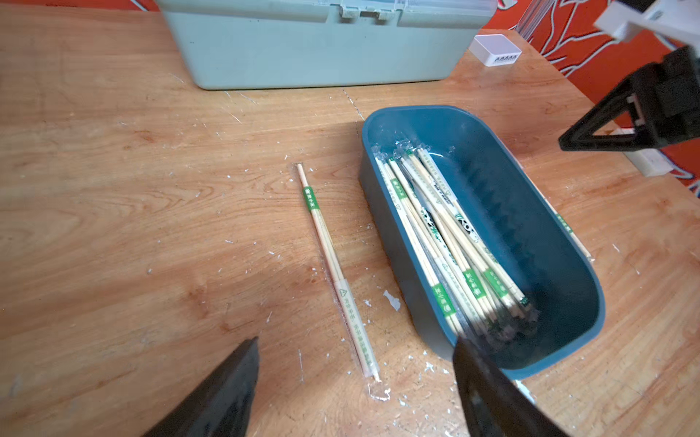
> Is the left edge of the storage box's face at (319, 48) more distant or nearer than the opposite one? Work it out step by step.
Normal (right, down, forward): [0.30, 0.91, -0.28]
Result: nearer
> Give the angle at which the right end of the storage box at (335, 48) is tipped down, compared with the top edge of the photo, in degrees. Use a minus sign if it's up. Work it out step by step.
Ends: right (488, 44); left (173, 53)
Result: -2
